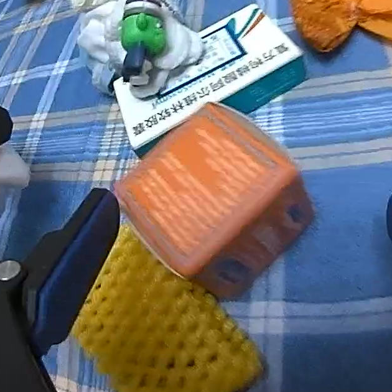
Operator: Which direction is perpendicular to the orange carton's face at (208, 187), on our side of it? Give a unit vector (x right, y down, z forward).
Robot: [-0.37, -0.38, -0.85]
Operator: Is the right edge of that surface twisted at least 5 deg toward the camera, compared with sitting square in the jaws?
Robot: yes
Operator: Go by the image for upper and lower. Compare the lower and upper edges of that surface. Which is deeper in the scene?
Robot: upper
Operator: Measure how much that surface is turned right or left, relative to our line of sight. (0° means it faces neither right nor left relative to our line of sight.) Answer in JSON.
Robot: {"direction": "left", "degrees": 22}
